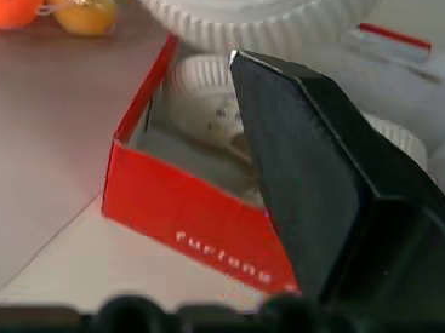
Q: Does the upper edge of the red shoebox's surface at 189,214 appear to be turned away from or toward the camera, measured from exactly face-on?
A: toward the camera
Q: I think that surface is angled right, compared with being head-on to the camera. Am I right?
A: no
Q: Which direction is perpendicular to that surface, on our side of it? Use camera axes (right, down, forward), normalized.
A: x=-0.27, y=0.75, z=-0.61
